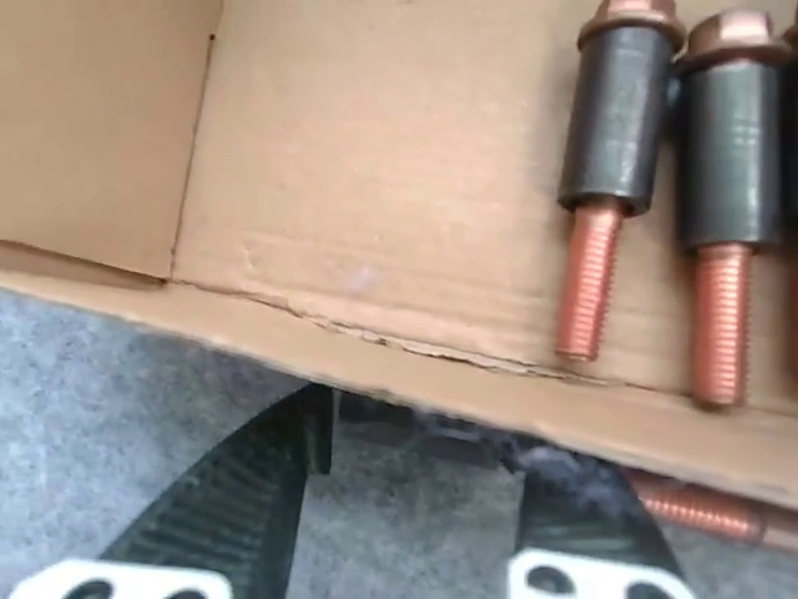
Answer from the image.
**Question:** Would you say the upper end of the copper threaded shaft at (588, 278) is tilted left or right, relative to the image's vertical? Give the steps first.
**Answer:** Ends: upper (603, 195); lower (574, 360)
Result: Right

